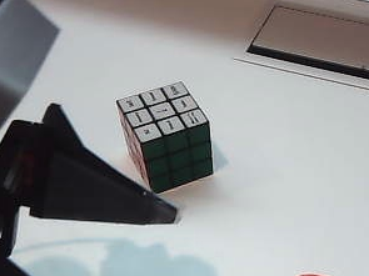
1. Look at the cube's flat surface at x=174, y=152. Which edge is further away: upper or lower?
lower
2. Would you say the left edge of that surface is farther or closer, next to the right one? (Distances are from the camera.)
closer
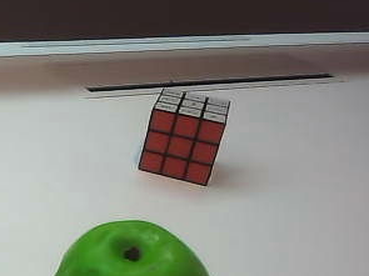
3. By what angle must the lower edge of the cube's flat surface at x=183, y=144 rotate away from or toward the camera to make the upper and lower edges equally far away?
turn it toward the camera by 20°
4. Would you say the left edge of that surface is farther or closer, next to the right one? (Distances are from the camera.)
farther
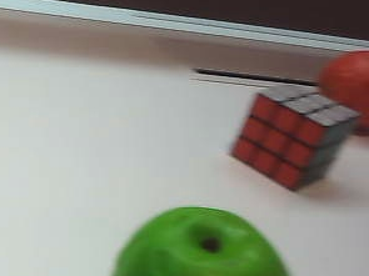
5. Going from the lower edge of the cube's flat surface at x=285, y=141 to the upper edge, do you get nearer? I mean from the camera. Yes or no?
yes
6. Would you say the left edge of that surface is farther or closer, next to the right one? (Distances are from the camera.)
farther
